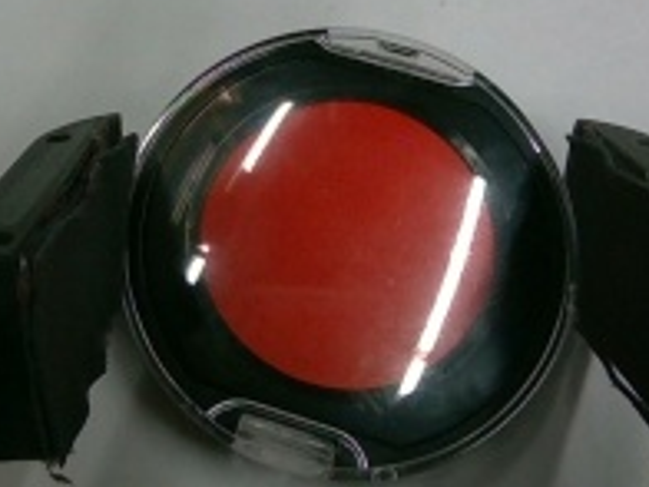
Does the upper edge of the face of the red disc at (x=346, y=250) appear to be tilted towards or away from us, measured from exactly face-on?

Away.

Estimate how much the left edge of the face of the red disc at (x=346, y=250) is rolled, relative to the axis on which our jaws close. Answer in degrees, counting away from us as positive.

-2

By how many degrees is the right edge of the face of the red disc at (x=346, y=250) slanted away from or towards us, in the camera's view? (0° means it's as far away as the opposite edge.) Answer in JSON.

{"direction": "away", "degrees": 7}

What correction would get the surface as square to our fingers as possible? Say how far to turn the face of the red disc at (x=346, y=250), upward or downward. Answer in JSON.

{"turn": "down", "degrees": 41}

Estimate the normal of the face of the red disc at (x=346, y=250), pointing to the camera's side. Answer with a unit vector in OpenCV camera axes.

[0.09, -0.26, -0.96]

